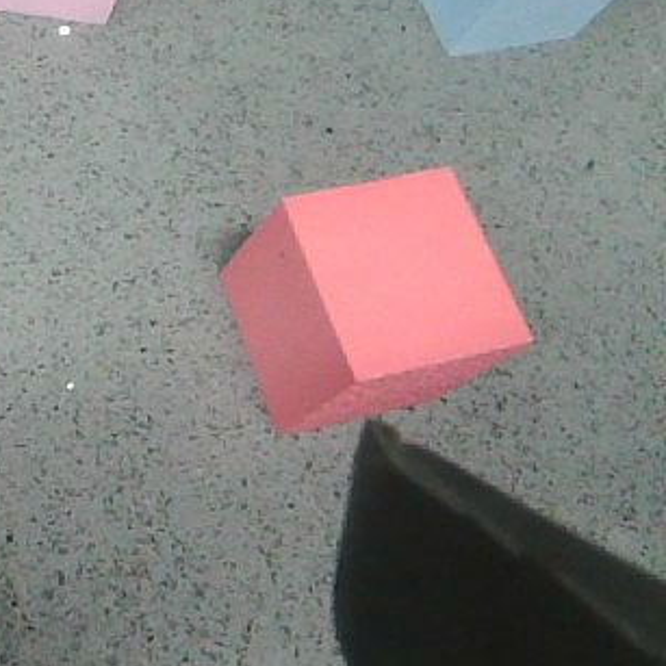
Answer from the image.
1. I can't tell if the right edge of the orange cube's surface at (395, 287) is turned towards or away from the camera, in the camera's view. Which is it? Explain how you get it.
Normal (right, down, forward): [0.41, -0.34, -0.84]
Result: Away.
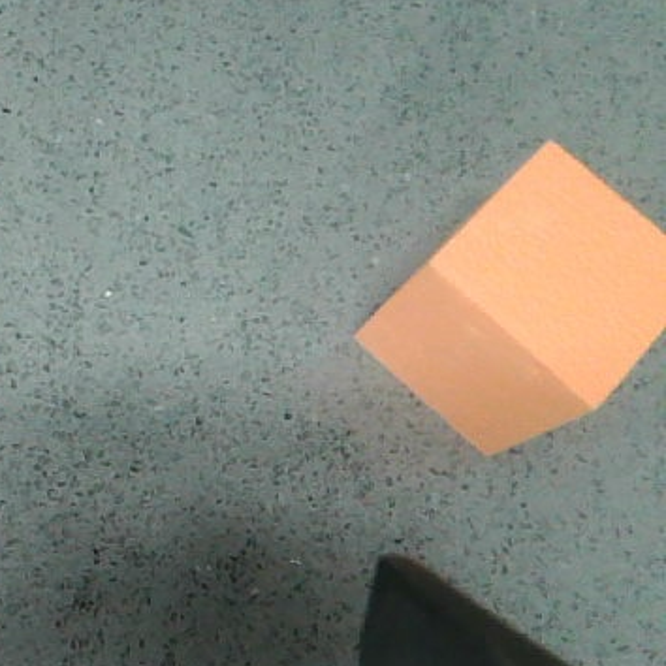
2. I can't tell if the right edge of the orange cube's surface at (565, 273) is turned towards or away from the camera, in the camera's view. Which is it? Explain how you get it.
Normal (right, down, forward): [0.33, -0.33, -0.89]
Result: Away.
